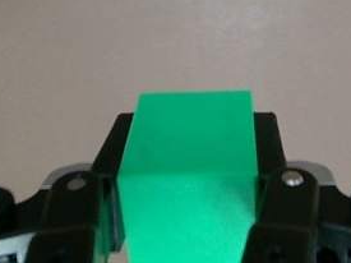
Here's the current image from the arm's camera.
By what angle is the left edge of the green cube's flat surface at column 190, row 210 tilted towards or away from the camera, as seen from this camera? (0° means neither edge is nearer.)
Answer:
5° away.
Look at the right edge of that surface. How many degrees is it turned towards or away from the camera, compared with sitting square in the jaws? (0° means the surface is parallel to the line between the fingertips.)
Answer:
1° towards.
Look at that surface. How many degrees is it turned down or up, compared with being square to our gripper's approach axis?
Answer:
4° down.
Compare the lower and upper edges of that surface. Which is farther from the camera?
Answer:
Lower.
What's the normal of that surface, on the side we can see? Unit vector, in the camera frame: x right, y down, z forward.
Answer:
[-0.10, 0.49, -0.86]
